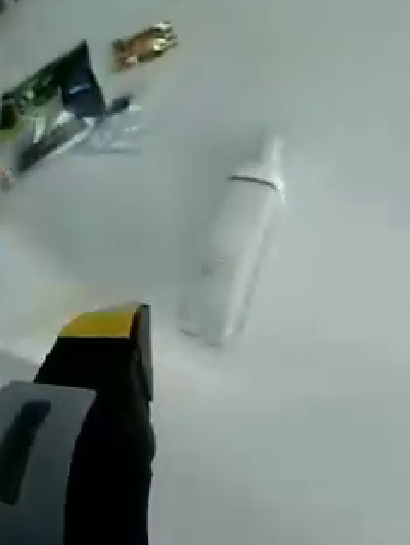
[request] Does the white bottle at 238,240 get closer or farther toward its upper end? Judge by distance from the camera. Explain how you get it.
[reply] Ends: upper 272,138; lower 205,342
Axis, lower to upper (right, down, forward): (0.33, -0.92, 0.23)
Result: farther
